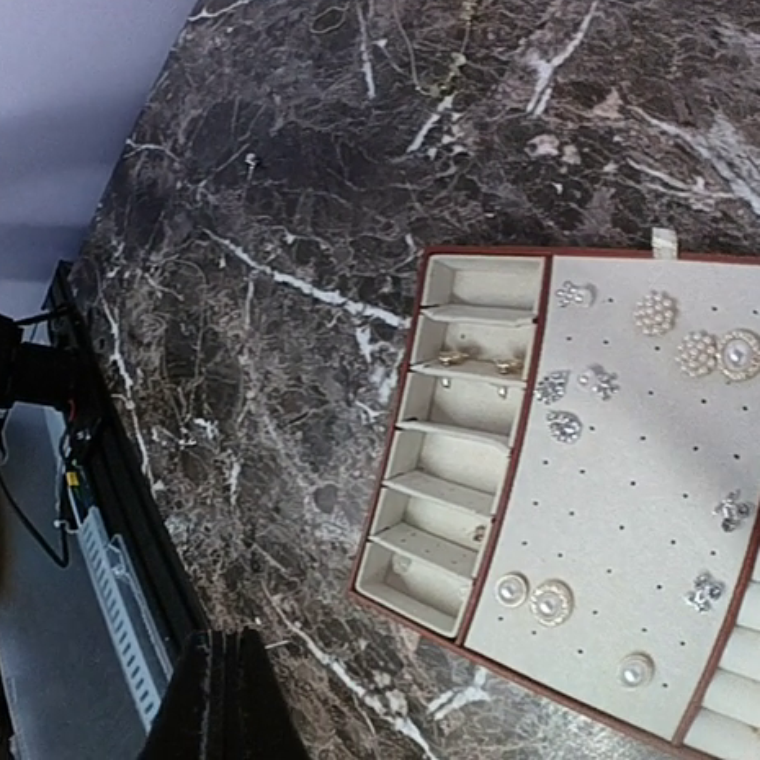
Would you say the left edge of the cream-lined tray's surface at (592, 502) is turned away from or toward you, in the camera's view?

away from me

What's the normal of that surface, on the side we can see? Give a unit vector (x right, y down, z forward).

(-0.62, -0.15, -0.77)

